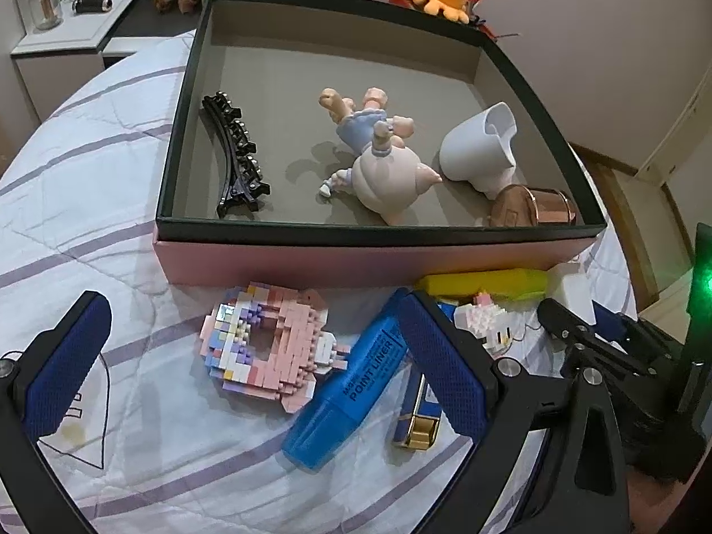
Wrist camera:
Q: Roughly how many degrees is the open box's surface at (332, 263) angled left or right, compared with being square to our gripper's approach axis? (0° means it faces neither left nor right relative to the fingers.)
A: 0 degrees
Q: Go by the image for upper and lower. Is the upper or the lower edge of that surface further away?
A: Lower
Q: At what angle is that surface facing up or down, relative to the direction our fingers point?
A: Down by 37 degrees
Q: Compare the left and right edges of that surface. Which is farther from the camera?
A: Right
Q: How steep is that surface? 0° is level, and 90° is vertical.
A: 87 degrees
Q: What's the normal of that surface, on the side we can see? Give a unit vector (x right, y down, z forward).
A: x=0.15, y=0.90, z=-0.41
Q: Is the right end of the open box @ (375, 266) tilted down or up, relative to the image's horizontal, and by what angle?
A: Up by 2 degrees
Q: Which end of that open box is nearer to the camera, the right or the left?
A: Left
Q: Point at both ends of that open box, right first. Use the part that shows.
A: (592, 248) and (152, 262)
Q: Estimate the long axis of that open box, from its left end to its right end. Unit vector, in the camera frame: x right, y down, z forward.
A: x=0.94, y=-0.01, z=0.34
